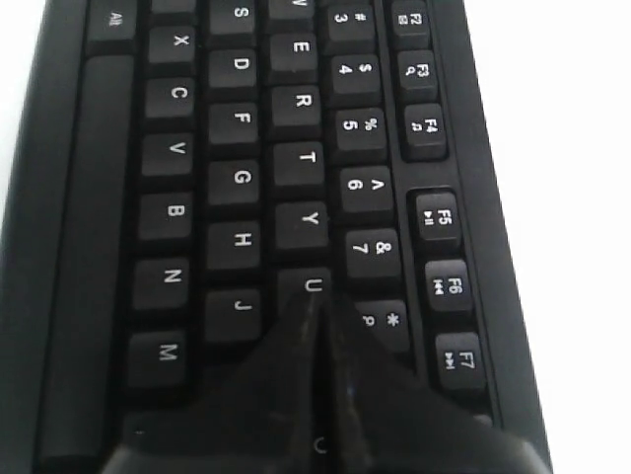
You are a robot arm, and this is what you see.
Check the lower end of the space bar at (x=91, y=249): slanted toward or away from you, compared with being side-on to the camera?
Toward
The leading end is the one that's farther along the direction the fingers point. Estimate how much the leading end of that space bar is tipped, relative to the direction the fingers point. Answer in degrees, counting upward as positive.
51
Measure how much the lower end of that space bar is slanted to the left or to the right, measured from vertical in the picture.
6° left
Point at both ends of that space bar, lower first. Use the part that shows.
(x=68, y=460) and (x=111, y=53)
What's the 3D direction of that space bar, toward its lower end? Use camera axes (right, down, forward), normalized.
(0.04, 0.96, -0.28)
